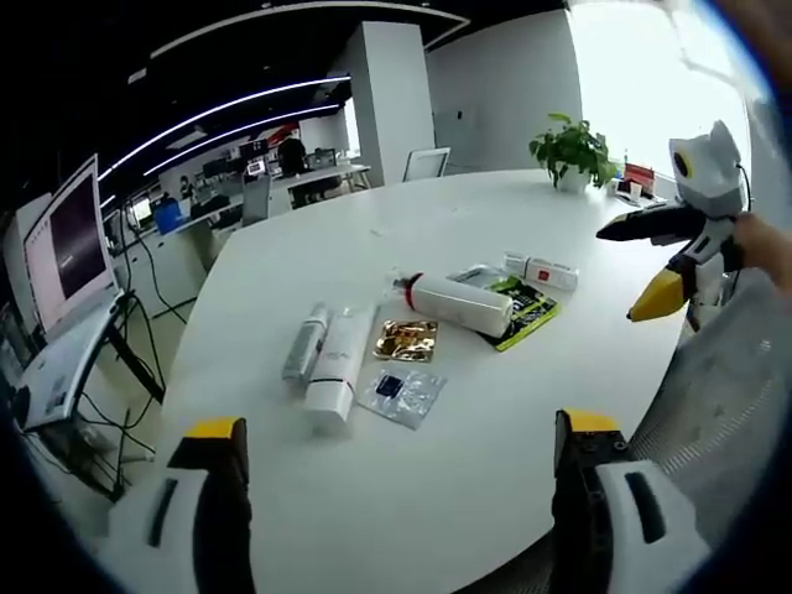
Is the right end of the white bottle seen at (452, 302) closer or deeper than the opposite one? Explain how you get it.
Ends: right (510, 321); left (393, 283)
Axis, left to right (right, down, forward): x=0.80, y=0.28, z=-0.54
Result: Closer.

